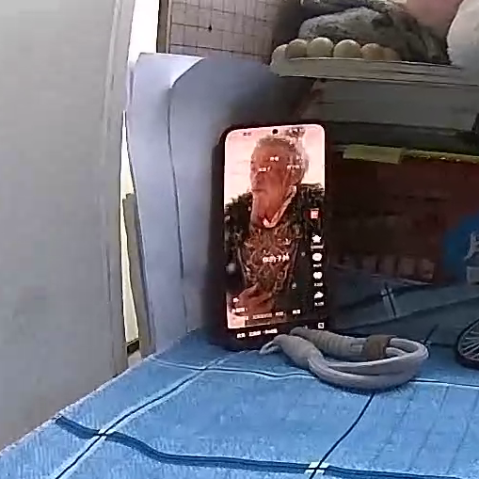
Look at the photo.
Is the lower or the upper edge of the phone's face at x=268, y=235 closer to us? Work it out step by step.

Normal (right, down, forward): x=0.01, y=-0.20, z=-0.98
Result: Lower.

